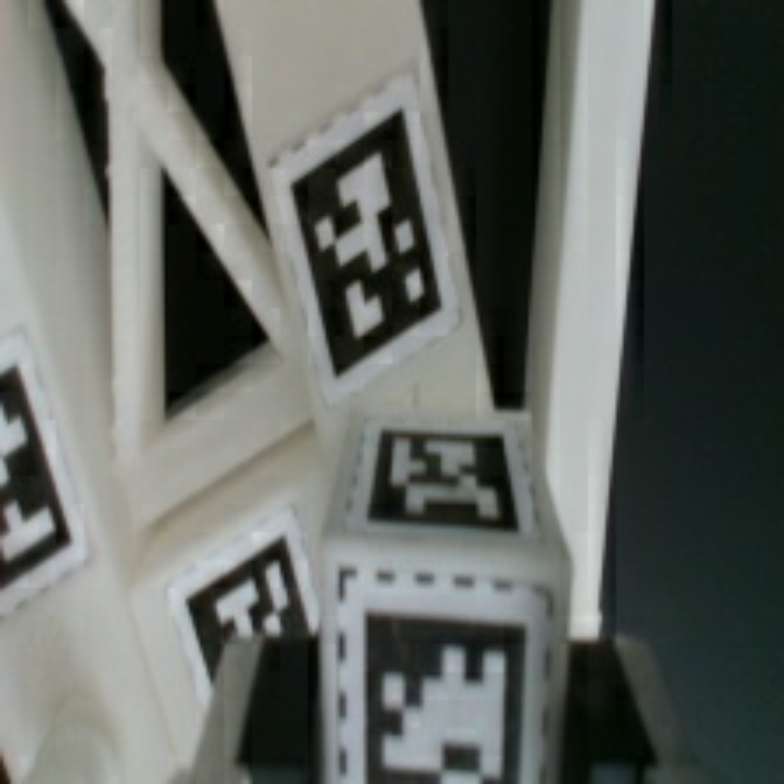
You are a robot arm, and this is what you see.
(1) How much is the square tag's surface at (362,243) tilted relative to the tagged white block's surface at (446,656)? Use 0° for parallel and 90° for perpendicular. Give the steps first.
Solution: Normal (right, down, forward): [-0.02, 0.29, -0.96]
Other normal: [-0.05, 0.25, -0.97]
Result: 3°
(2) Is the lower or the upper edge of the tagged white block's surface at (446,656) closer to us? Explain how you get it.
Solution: Normal (right, down, forward): [-0.05, 0.25, -0.97]
Result: upper
